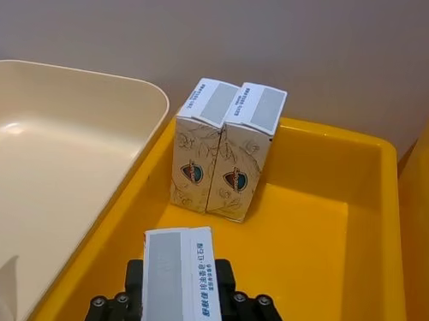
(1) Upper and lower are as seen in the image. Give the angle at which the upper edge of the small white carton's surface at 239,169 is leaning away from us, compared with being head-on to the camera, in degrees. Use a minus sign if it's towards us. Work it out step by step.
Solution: Normal (right, down, forward): [-0.29, 0.60, -0.75]
Result: -39
